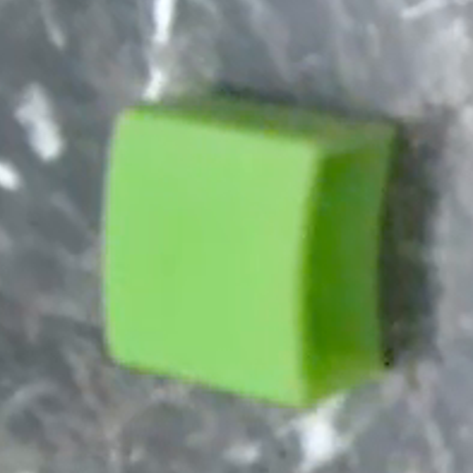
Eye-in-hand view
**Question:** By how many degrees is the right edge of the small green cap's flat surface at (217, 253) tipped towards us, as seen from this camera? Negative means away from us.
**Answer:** 43

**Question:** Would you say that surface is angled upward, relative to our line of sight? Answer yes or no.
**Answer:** No

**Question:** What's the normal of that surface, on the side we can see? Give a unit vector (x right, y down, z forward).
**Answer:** (-0.67, 0.19, -0.72)

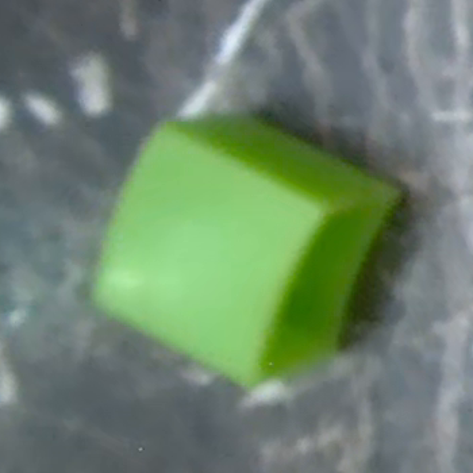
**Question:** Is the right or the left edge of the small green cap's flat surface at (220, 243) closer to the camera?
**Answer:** Right

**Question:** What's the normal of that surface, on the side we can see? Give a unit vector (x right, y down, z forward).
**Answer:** (-0.72, 0.17, -0.68)

